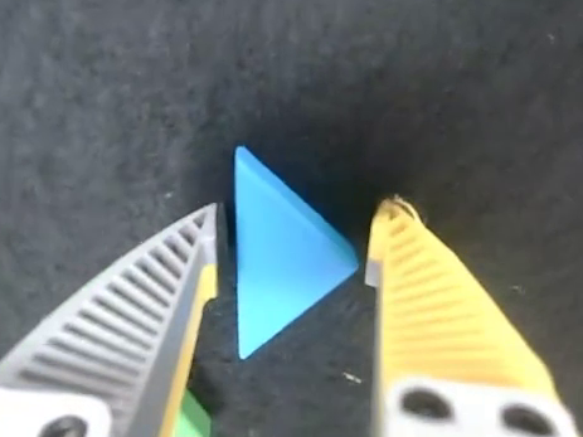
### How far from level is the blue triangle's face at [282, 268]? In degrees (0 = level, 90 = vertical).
7°

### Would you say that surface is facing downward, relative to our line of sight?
yes

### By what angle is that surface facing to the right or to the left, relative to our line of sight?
3° to the left

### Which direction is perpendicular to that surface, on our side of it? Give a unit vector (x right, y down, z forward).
x=-0.03, y=0.51, z=-0.86

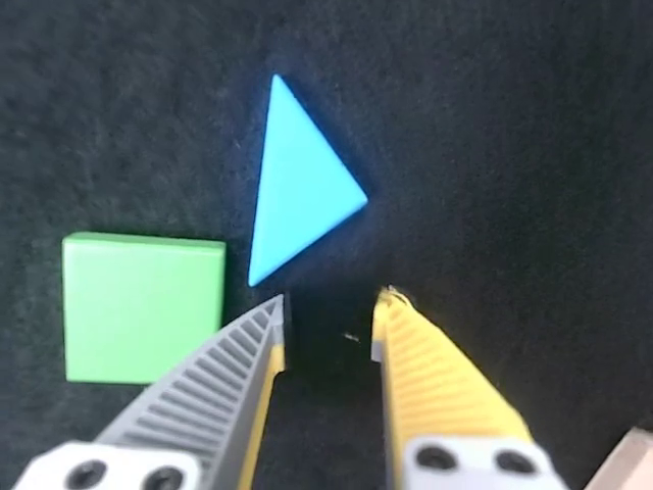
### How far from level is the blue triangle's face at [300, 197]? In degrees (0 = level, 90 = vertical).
3°

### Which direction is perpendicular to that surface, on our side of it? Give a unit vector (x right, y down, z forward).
x=0.05, y=0.26, z=-0.96

